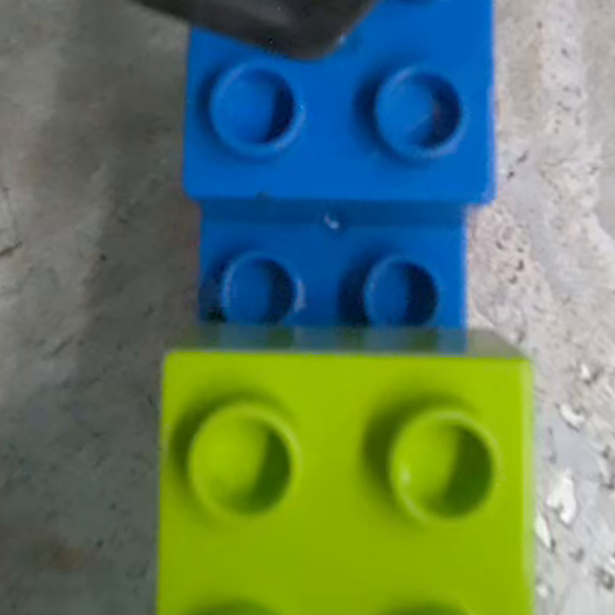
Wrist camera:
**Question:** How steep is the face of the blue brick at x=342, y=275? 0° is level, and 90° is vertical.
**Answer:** 4°.

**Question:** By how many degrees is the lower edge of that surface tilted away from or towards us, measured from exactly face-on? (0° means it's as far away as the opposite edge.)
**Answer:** Towards by 5°.

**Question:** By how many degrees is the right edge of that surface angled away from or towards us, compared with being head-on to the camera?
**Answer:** Away by 4°.

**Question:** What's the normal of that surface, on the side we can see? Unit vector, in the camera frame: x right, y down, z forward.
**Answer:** [0.03, -0.06, -1.00]

